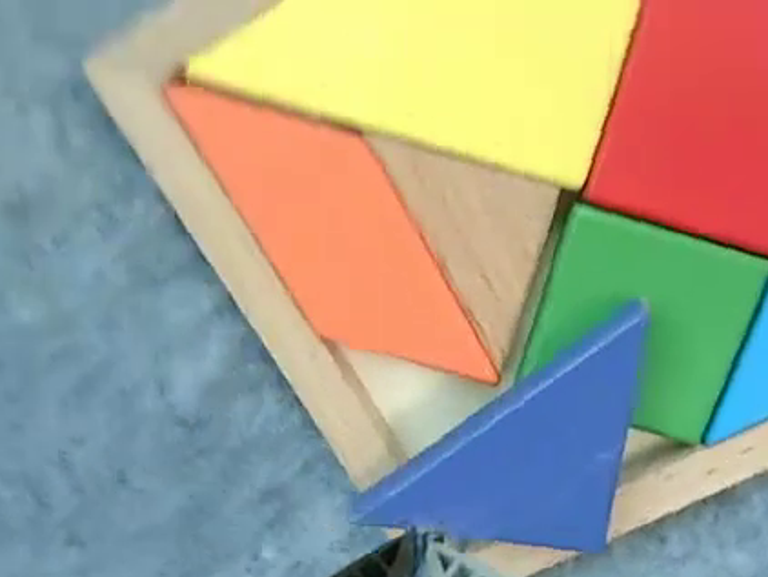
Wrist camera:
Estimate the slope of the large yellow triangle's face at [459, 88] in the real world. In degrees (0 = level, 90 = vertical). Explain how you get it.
Normal (right, down, forward): x=-0.17, y=0.14, z=-0.98
Up: x=-0.15, y=0.15, z=-0.98
Result: 2 degrees

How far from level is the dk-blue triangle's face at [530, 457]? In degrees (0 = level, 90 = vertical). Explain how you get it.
Normal (right, down, forward): x=-0.14, y=0.22, z=-0.96
Up: x=-0.15, y=0.15, z=-0.98
Result: 4 degrees

